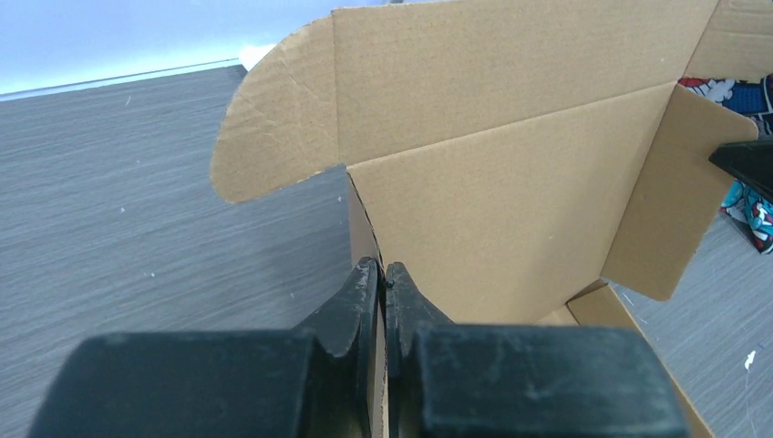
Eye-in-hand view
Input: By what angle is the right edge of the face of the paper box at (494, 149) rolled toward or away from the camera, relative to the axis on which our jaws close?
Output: Away by 31 degrees
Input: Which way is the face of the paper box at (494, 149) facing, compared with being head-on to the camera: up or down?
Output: Down
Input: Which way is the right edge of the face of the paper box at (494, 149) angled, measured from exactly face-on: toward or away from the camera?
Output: Away
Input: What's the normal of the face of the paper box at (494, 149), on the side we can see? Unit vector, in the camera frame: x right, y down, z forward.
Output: [0.52, 0.51, -0.69]
